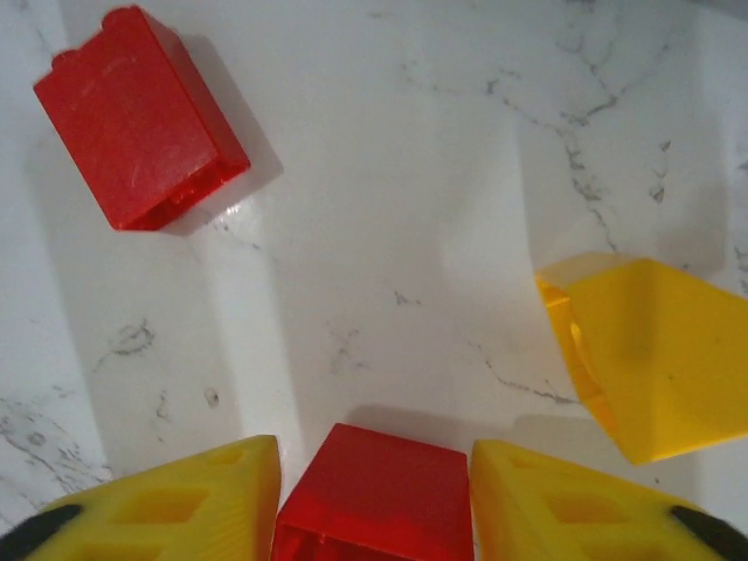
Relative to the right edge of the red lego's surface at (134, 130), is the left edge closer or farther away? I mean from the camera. Farther away
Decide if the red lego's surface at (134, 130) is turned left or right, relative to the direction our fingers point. Left
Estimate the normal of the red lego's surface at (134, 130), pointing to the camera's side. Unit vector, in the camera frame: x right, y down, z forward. [-0.18, 0.09, -0.98]
